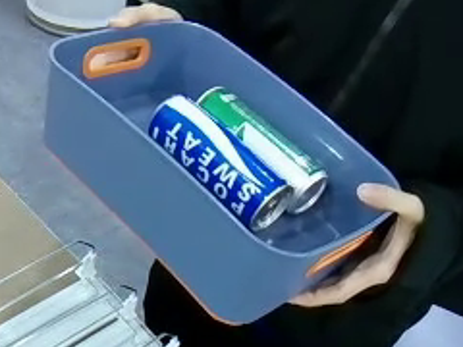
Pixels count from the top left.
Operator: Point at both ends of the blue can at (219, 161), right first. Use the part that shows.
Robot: (279, 216) and (158, 107)
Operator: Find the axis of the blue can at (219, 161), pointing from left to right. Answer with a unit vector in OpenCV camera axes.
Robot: (0.67, 0.62, -0.40)
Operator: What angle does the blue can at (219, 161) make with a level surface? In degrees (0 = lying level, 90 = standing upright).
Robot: 0 degrees.
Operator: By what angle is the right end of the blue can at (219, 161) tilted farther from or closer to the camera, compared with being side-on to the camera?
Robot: 25 degrees closer.
